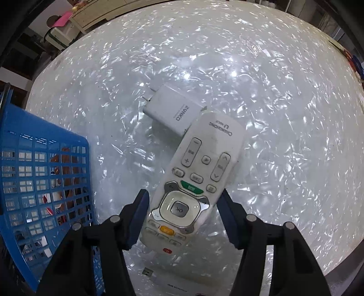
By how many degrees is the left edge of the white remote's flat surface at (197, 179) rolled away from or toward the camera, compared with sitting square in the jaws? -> away by 5 degrees
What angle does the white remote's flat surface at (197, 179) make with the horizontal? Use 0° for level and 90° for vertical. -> 5 degrees
